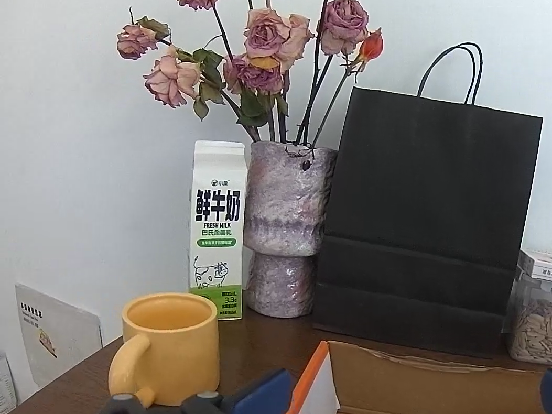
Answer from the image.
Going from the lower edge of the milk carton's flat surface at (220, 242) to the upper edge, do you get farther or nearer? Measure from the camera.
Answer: nearer
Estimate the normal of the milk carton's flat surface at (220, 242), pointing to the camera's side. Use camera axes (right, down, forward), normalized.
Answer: x=0.25, y=0.12, z=-0.96
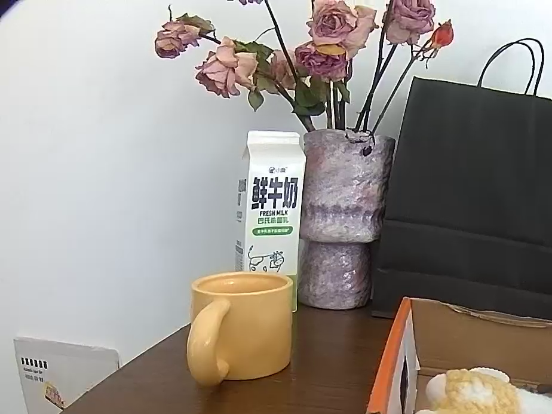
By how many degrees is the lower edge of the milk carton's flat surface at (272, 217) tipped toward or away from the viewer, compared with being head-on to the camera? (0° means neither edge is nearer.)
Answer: away by 3 deg
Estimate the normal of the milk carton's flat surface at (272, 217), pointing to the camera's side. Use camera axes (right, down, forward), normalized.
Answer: x=0.25, y=0.03, z=-0.97
